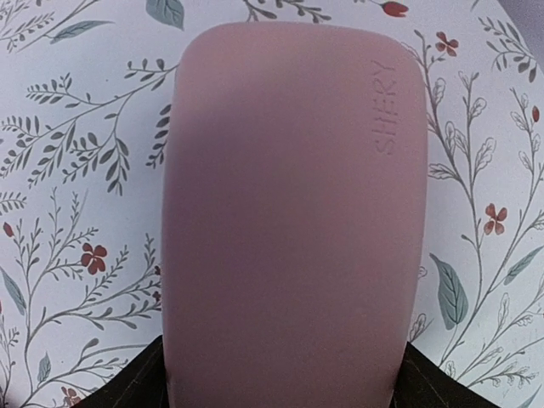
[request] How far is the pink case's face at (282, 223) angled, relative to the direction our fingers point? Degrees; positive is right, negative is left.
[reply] 0
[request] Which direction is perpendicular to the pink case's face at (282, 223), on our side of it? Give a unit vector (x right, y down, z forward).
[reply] x=-0.01, y=0.01, z=-1.00
